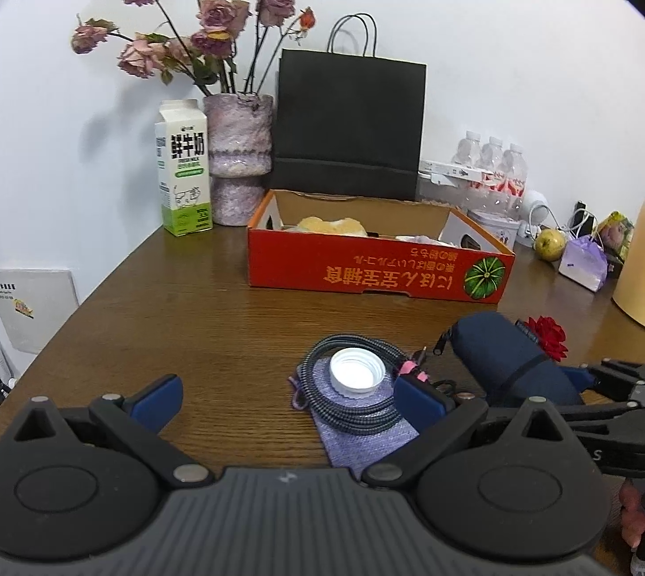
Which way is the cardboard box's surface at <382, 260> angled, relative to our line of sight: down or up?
Down.
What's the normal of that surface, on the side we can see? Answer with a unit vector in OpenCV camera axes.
x=0.02, y=0.51, z=-0.86
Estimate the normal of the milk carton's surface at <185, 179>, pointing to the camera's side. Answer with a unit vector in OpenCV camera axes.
x=0.67, y=0.38, z=-0.64
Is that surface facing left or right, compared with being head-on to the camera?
Right.
